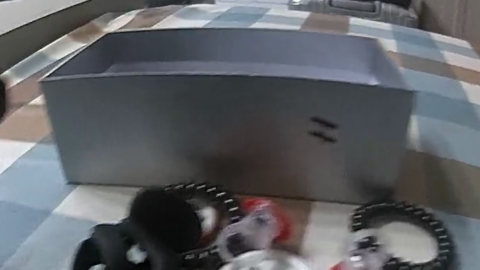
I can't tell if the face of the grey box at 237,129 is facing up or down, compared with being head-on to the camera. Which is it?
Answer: Down.
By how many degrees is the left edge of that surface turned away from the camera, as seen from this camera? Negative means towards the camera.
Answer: 6
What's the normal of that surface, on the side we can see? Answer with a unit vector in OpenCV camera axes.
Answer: (-0.10, 0.45, -0.89)
